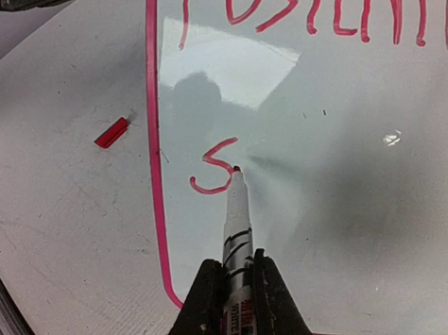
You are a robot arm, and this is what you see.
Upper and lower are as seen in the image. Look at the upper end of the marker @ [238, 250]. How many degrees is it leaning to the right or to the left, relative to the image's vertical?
left by 1°
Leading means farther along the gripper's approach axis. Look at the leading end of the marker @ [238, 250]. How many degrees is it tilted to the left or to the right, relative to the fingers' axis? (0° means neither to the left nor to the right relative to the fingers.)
0°
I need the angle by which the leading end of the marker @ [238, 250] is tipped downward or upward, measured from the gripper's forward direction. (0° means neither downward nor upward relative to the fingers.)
down by 7°
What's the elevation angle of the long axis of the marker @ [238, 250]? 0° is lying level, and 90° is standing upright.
29°
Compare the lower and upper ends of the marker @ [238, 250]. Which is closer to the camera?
lower
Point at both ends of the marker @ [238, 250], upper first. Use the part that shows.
[237, 166] and [239, 334]
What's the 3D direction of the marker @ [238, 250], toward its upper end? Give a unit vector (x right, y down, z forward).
x=0.03, y=-0.50, z=0.86
